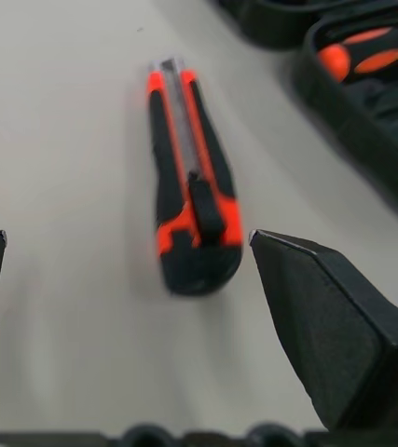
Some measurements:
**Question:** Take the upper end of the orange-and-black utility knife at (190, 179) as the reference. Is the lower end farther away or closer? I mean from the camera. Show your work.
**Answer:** Ends: lower (210, 293); upper (169, 59)
Axis, upper to lower (right, down, forward): (0.14, 0.85, -0.51)
Result: Closer

